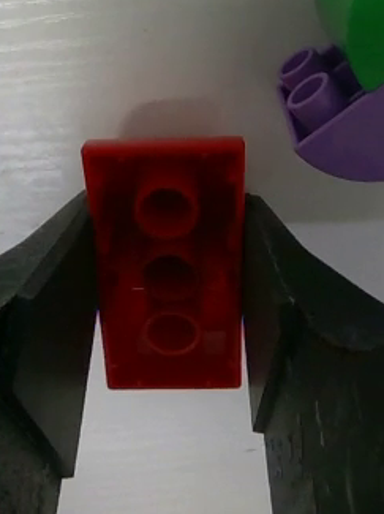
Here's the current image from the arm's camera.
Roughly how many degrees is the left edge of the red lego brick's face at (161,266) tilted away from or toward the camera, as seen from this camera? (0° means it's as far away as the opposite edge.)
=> 3 deg away from the camera
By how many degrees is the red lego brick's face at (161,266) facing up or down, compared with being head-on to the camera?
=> 31 deg down
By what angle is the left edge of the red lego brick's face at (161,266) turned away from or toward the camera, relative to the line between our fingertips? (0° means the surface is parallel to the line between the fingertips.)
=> 1 deg toward the camera
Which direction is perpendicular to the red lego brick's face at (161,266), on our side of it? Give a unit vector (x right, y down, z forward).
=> (0.01, 0.50, -0.87)
